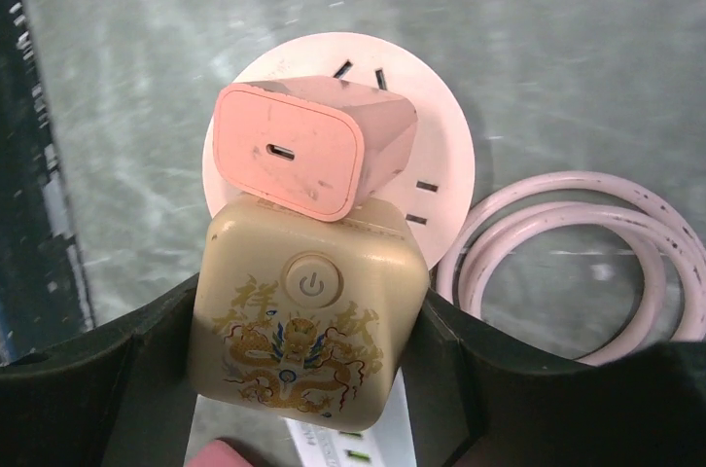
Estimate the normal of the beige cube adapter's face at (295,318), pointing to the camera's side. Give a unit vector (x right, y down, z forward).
x=-0.01, y=0.24, z=-0.97
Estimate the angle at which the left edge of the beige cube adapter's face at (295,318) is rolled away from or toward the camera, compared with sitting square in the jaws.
4 deg away
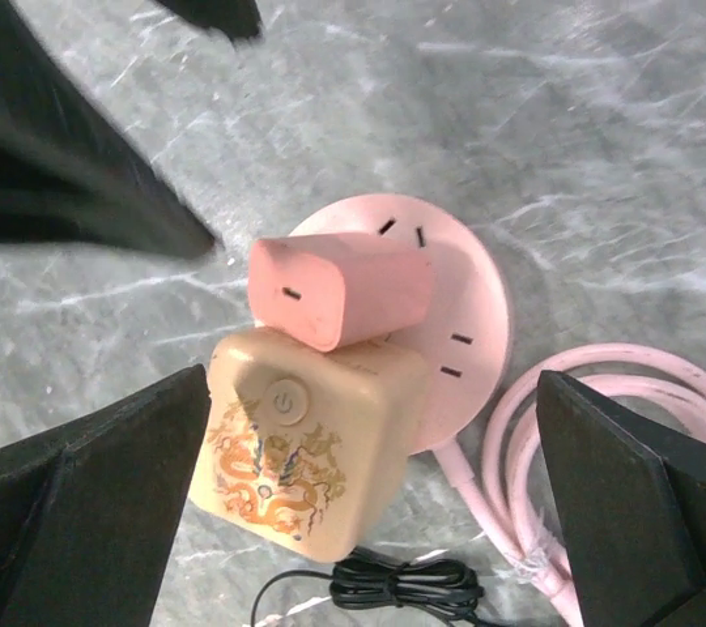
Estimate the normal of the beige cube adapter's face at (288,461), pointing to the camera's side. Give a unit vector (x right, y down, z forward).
x=-0.33, y=0.06, z=-0.94
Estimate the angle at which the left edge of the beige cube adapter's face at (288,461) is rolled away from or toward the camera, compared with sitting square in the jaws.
14 deg away
